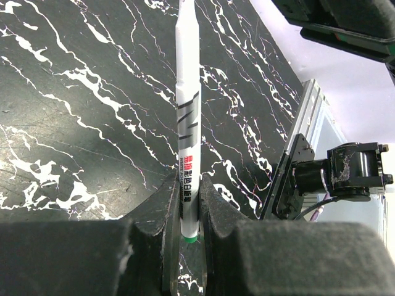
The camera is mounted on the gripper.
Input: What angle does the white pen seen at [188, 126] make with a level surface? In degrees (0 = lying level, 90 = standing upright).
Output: 34 deg
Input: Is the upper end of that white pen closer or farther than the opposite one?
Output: closer
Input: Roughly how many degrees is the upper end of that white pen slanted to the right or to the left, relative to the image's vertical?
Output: 1 deg to the left
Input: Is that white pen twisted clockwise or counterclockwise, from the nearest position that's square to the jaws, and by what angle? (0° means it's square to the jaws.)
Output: 0 deg
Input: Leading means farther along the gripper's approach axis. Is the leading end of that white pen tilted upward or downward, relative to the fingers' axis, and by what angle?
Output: 74 deg upward
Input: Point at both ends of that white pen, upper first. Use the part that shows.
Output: [186, 0] and [191, 242]
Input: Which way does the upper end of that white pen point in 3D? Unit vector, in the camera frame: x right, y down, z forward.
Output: [0.00, -0.84, -0.55]
